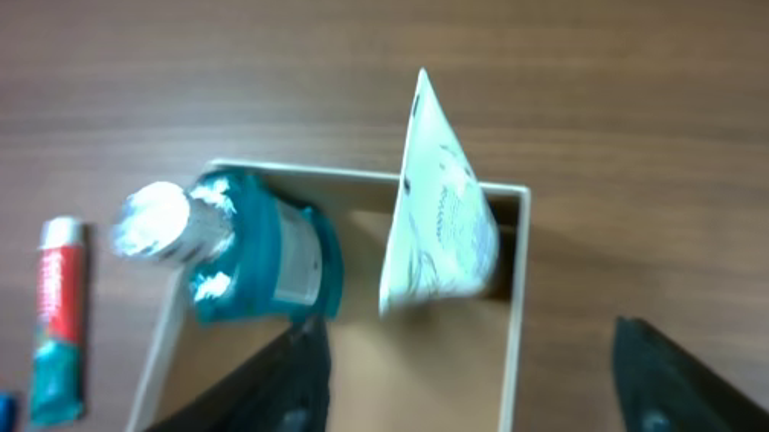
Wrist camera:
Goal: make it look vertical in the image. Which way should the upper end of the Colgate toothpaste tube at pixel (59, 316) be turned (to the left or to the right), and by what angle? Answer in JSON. {"turn": "left", "degrees": 2}
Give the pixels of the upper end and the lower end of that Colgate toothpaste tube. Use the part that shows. (62, 217) and (54, 425)
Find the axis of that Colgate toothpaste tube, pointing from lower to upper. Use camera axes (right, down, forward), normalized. x=-0.17, y=-0.96, z=0.22
